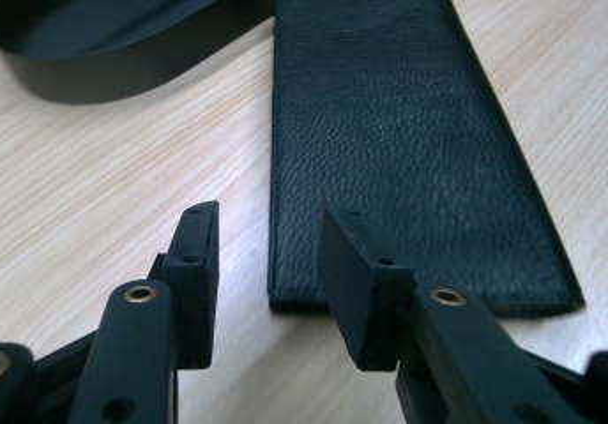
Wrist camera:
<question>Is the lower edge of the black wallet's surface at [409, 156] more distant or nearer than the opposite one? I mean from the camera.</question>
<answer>Nearer.</answer>
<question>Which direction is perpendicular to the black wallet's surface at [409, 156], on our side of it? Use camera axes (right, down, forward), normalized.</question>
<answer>x=0.00, y=-0.50, z=-0.87</answer>
